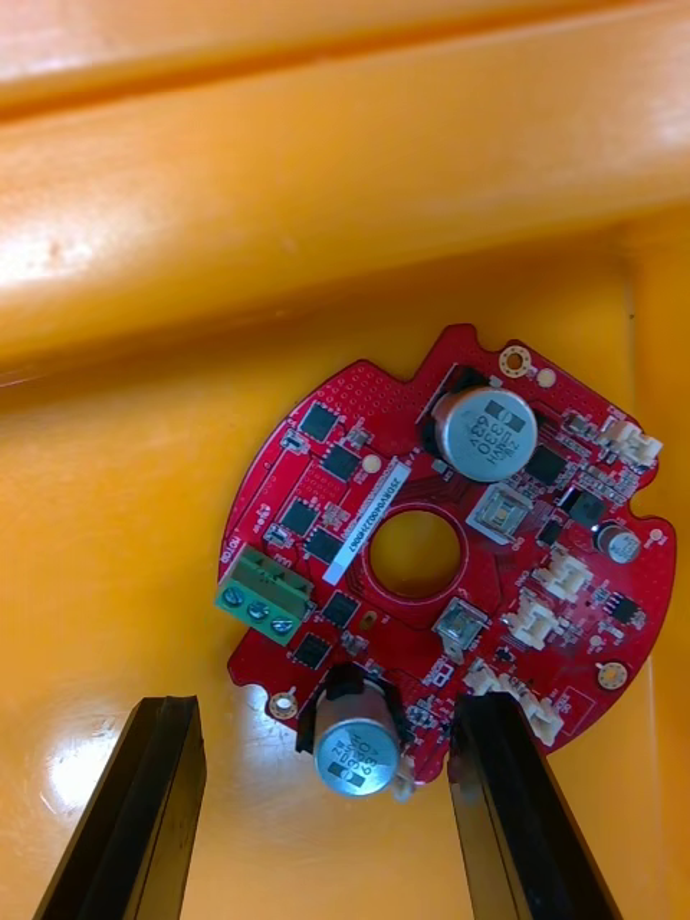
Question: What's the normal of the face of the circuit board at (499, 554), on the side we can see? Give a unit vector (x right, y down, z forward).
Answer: x=0.02, y=0.15, z=-0.99

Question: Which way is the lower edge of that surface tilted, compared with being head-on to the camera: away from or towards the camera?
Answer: Away

